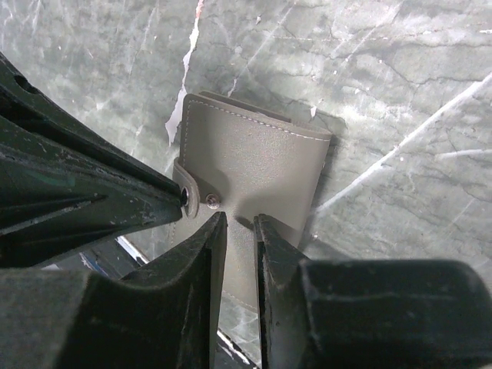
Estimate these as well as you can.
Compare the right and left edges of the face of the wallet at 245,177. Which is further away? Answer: The left edge.
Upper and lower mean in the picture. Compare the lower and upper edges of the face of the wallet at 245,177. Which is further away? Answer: The lower edge.
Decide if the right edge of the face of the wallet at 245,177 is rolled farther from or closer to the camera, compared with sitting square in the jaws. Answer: Closer to the camera.
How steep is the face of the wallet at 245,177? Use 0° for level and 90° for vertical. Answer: 11 degrees.
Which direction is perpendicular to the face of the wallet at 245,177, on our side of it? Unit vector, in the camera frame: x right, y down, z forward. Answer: x=-0.43, y=0.32, z=-0.84
